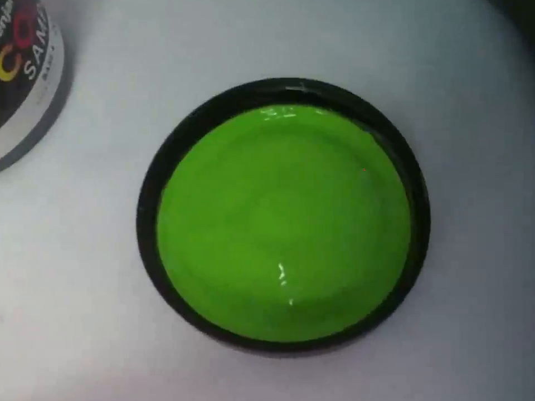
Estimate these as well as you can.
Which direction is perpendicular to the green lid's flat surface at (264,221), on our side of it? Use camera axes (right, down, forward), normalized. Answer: [-0.04, -0.38, -0.92]
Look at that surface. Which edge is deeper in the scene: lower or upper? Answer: Upper.
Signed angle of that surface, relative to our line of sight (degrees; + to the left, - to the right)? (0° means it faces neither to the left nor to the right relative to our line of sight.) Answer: 2
